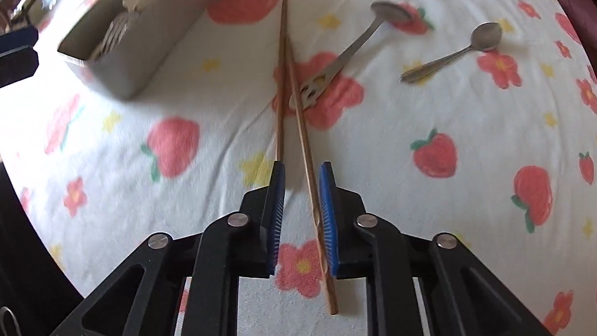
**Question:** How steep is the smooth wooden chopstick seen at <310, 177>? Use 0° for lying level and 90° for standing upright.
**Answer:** 1°

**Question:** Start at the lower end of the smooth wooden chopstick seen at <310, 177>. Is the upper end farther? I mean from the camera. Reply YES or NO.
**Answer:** YES

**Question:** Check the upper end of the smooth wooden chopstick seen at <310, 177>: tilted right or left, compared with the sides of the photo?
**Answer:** Left

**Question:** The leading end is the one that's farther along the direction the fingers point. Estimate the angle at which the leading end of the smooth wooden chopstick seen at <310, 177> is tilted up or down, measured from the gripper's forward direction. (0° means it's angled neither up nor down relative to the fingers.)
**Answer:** Up by 43°

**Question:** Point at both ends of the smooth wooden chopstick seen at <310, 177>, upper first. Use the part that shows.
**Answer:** <287, 37> and <334, 314>

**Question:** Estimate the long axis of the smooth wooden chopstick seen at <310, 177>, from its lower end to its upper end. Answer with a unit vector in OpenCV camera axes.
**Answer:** x=-0.14, y=-0.94, z=0.32

